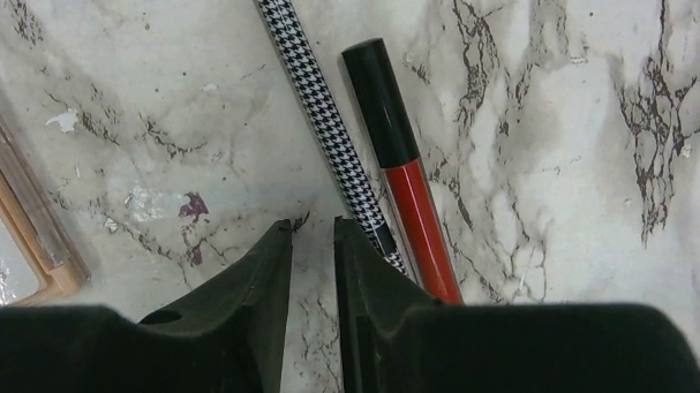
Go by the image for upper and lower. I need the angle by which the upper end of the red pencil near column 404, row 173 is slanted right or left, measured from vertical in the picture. 18° left
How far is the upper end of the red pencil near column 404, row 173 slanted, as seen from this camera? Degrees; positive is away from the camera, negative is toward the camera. -19
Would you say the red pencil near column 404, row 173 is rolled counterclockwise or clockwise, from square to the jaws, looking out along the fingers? Counterclockwise
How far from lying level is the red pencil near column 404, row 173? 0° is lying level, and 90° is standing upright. 1°
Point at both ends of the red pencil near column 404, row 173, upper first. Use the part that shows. column 362, row 42 and column 448, row 307
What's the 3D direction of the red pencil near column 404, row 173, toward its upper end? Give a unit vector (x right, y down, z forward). (-0.32, -0.89, -0.31)
